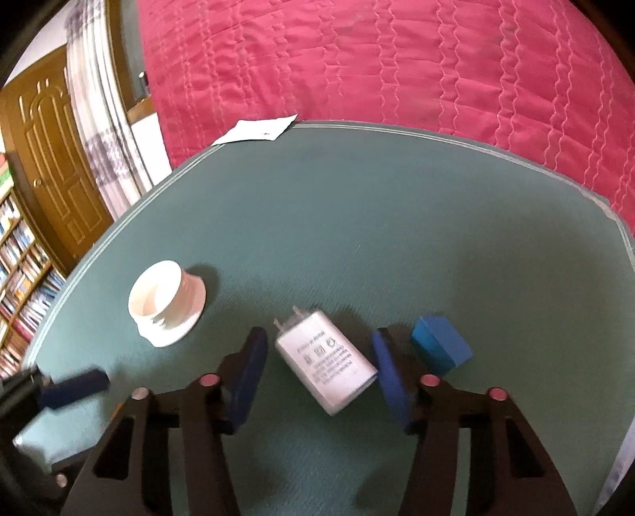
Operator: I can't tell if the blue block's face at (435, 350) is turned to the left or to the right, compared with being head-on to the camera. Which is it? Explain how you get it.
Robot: Normal (right, down, forward): x=-0.93, y=0.28, z=-0.25
Result: to the left
